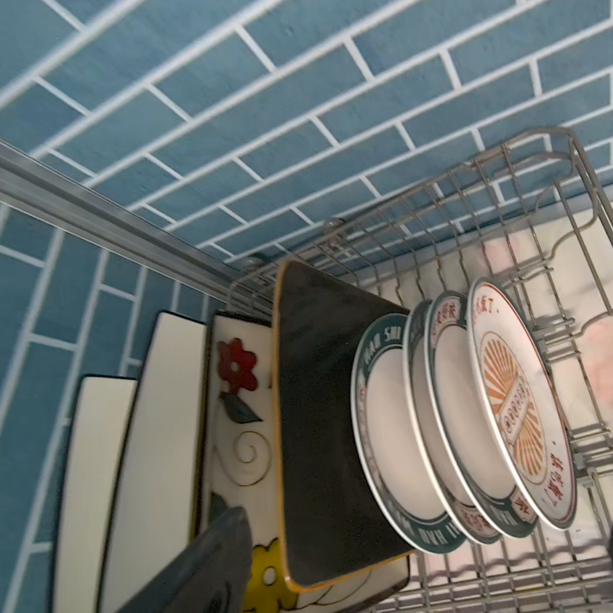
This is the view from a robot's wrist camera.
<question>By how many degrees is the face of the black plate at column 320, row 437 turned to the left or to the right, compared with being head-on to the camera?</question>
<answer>42° right</answer>
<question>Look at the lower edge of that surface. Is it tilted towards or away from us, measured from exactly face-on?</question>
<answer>towards</answer>
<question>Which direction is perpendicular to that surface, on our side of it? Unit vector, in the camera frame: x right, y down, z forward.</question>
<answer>[0.64, -0.34, -0.69]</answer>
